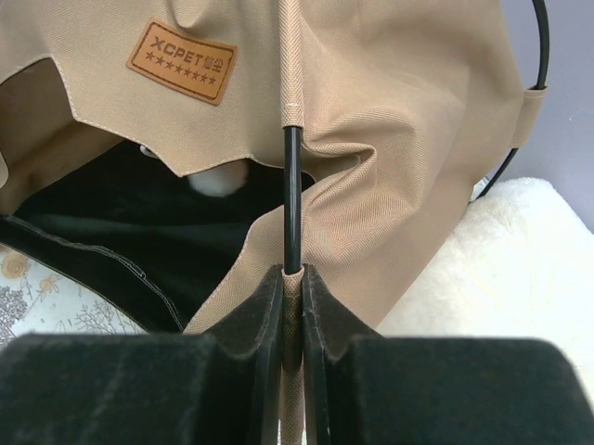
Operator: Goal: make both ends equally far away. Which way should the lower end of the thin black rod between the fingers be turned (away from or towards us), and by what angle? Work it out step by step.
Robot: Ends: lower <292, 273>; upper <293, 126>
Axis, upper to lower (right, down, forward): [-0.01, 1.00, -0.01]
Result: turn it away from us by 4 deg
